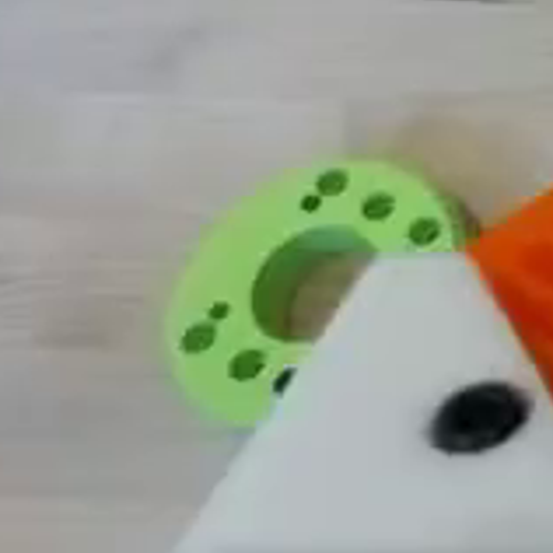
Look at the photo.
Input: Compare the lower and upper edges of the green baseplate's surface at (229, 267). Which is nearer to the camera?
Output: the lower edge
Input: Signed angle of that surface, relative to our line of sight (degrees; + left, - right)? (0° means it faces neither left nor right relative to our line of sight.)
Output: 32
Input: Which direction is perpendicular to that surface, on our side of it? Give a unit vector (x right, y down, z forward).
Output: x=-0.47, y=-0.38, z=-0.80
